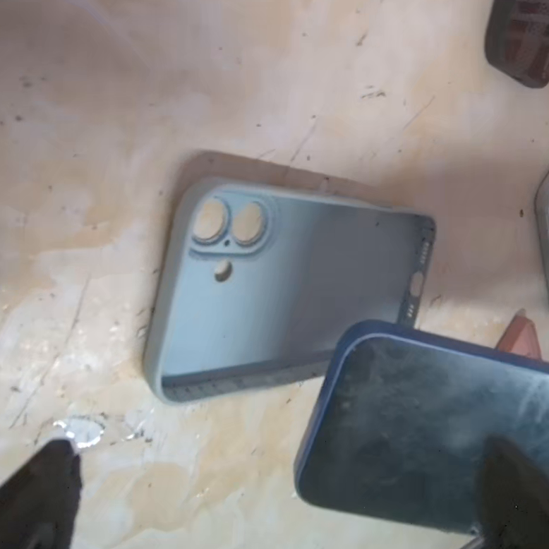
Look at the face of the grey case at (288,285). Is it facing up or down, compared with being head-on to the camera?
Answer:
Down
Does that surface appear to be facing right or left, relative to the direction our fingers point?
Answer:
Right
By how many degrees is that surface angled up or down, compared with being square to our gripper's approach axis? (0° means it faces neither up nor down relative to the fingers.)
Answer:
Up by 11 degrees
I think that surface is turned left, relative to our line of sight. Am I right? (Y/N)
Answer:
N
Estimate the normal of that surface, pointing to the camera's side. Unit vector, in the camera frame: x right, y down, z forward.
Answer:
[0.64, 0.32, -0.70]
